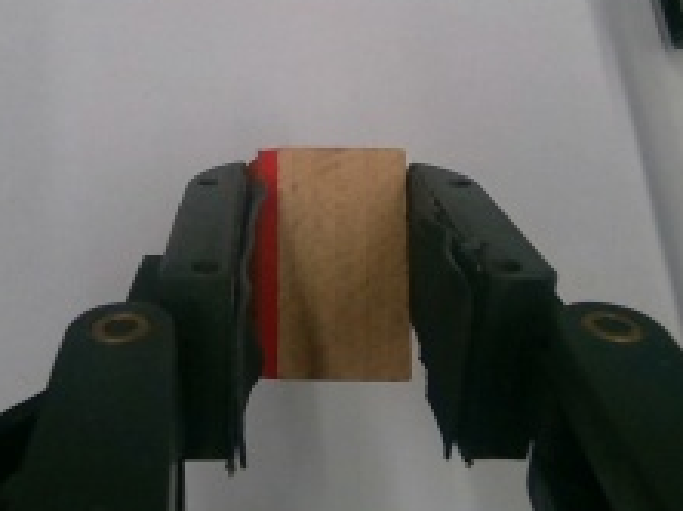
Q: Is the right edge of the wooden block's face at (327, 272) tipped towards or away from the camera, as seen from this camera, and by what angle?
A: 4 degrees away from the camera
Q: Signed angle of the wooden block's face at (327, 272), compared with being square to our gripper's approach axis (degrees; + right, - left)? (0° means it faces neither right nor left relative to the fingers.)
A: -1
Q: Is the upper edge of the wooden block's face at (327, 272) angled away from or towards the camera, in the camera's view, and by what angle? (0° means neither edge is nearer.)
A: 13 degrees towards the camera
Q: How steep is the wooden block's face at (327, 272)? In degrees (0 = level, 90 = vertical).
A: 20 degrees
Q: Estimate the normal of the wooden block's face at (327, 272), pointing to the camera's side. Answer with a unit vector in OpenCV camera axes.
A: (0.10, 0.21, -0.97)
